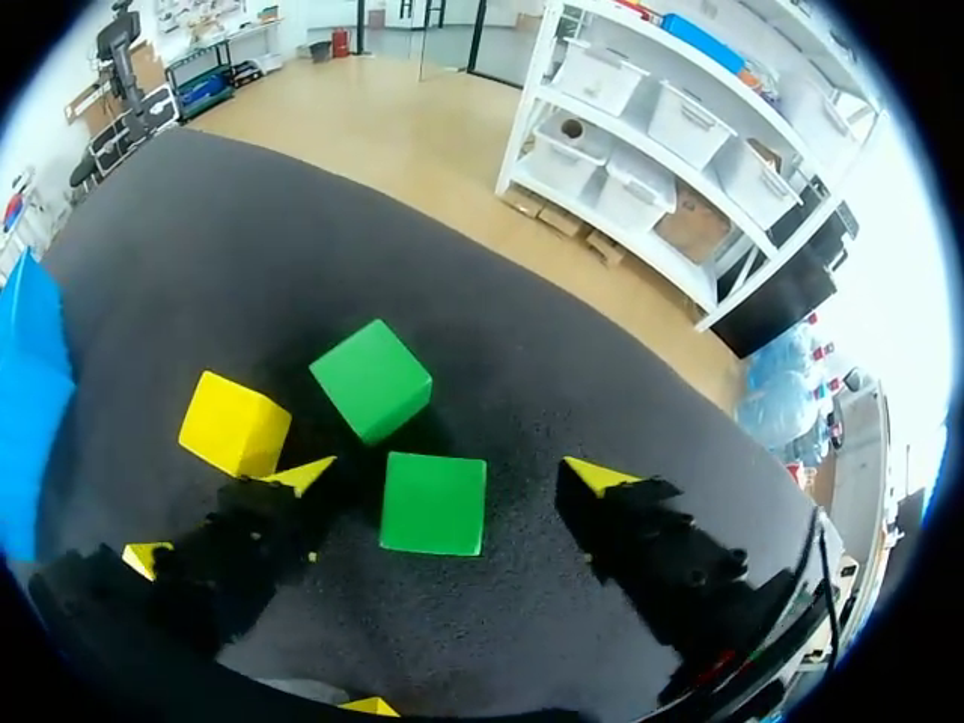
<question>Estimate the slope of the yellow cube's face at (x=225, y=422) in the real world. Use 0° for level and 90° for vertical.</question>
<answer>3 degrees</answer>
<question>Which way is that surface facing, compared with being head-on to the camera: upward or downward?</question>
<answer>up</answer>
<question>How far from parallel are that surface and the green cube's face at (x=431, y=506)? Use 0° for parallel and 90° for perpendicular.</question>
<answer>3 degrees</answer>
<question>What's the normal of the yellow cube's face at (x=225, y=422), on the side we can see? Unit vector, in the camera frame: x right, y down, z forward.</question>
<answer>x=0.24, y=-0.37, z=-0.90</answer>
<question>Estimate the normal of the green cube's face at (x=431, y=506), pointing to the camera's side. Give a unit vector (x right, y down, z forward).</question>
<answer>x=0.18, y=-0.40, z=-0.90</answer>
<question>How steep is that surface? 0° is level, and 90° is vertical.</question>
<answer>1 degree</answer>
